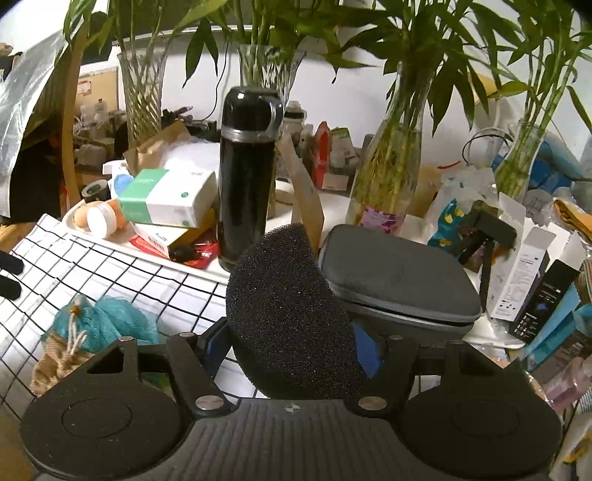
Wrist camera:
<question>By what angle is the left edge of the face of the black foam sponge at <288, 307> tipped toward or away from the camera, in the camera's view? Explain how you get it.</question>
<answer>Normal (right, down, forward): x=-0.07, y=-0.74, z=-0.67
Result: 6° away</answer>
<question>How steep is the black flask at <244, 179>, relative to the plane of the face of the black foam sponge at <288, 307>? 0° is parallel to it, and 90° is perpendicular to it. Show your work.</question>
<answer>Ends: upper <255, 87>; lower <237, 271>
Axis, lower to upper (right, down, forward): x=0.19, y=-0.76, z=-0.62
Other normal: x=-0.07, y=-0.74, z=-0.67
Result: 75°</answer>
